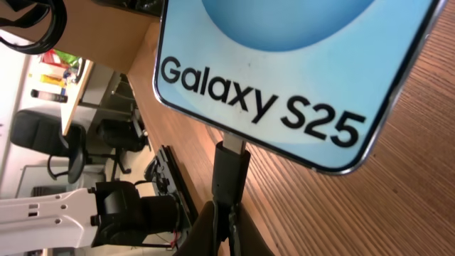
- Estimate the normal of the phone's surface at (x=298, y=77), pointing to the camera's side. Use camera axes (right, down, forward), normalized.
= x=-0.45, y=0.17, z=-0.88
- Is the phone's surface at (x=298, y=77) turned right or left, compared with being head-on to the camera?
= left
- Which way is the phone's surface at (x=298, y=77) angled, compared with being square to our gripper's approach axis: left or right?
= left
